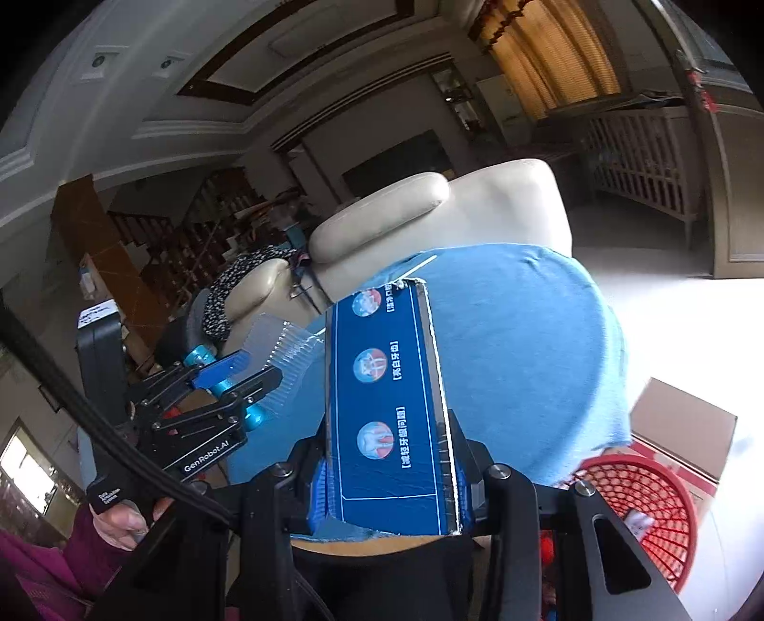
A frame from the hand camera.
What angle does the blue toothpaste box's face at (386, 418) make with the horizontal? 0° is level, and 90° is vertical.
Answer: 31 deg
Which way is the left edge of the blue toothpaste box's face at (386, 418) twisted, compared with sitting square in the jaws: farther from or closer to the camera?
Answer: farther from the camera
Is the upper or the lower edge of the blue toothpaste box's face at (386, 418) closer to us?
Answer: the lower edge
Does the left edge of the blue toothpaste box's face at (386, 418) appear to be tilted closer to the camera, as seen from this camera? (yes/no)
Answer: no
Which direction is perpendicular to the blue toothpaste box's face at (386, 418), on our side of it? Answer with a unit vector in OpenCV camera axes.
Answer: [-0.24, -0.54, -0.81]
